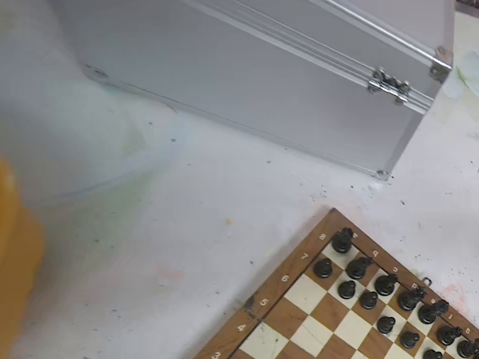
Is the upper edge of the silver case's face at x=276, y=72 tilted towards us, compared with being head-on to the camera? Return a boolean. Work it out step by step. Normal (right, down, forward): (-0.26, 0.84, -0.47)
Result: true
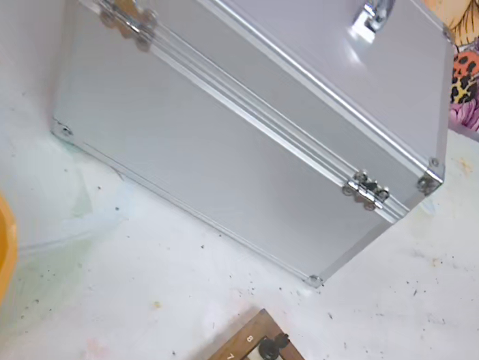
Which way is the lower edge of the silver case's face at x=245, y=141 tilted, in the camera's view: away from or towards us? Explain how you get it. Normal (right, down, forward): (-0.25, 0.66, -0.71)
Result: away
